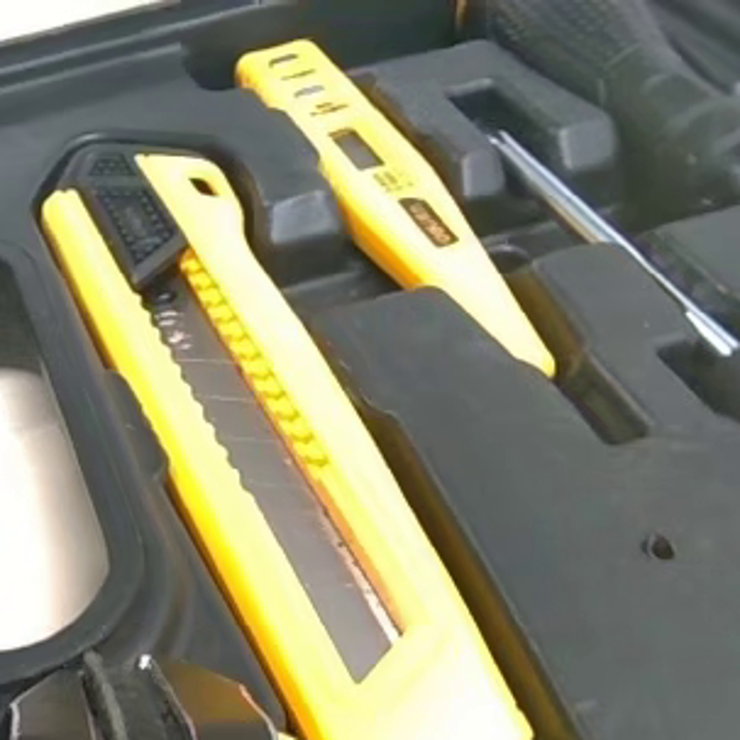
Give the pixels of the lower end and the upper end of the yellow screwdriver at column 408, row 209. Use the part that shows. column 546, row 379 and column 265, row 36
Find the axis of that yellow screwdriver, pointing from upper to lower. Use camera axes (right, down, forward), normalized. [0.40, 0.62, -0.67]
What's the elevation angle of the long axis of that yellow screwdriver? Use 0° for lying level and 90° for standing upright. 1 degree
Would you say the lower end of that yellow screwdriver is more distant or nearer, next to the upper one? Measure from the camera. Nearer
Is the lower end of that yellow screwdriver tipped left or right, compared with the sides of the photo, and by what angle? 39 degrees right
